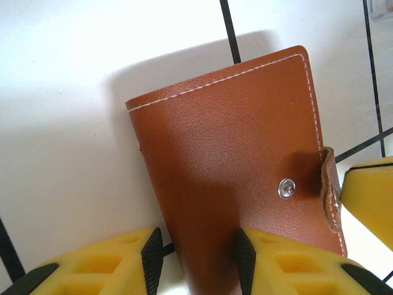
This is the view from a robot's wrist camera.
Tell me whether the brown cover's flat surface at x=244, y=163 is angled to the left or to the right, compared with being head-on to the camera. to the right
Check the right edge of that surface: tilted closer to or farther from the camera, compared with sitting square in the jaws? farther from the camera
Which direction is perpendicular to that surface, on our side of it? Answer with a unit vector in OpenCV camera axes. [0.38, 0.07, -0.92]
